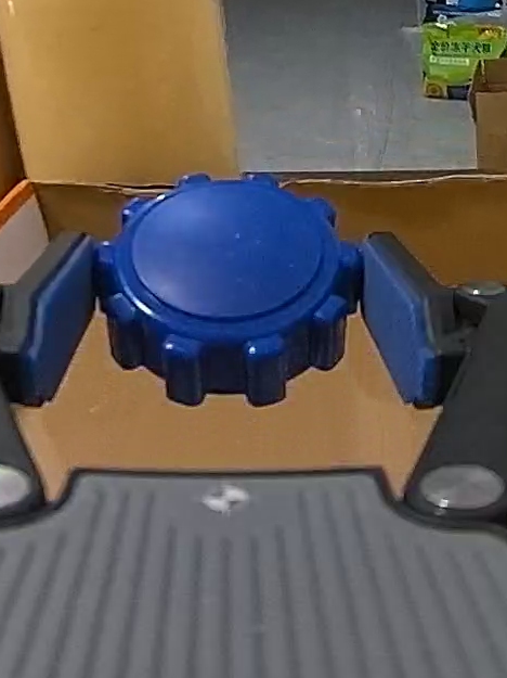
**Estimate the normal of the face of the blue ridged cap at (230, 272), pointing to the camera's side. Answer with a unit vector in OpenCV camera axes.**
[0.03, -0.57, -0.82]

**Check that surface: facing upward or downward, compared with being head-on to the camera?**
upward

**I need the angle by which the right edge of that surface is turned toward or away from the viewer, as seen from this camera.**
0°

